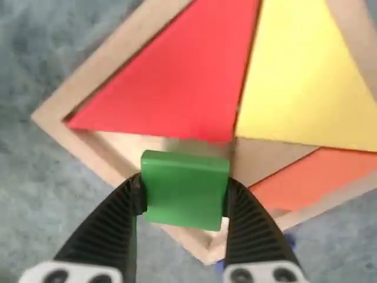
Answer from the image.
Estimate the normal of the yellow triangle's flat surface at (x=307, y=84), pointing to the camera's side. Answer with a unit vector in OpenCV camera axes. [-0.03, 0.48, -0.88]
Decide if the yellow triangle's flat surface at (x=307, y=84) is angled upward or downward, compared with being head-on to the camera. Down
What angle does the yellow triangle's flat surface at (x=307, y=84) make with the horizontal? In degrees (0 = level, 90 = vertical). 5°
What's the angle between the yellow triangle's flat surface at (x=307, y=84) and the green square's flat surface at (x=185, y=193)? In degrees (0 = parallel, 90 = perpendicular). 6°
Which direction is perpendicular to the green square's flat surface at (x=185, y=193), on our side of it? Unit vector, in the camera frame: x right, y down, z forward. [-0.13, 0.46, -0.88]
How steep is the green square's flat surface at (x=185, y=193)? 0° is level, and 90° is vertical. 2°
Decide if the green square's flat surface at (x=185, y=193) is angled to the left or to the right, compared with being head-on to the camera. Left
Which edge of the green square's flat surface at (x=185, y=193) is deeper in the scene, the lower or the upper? Lower
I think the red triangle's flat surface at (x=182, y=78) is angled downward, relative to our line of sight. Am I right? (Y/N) Y
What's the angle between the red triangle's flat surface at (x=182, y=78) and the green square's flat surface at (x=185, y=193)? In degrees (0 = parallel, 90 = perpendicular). 4°
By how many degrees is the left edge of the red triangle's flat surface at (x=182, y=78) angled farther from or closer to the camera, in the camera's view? Farther by 5°
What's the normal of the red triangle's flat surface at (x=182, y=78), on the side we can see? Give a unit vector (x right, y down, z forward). [-0.07, 0.49, -0.87]
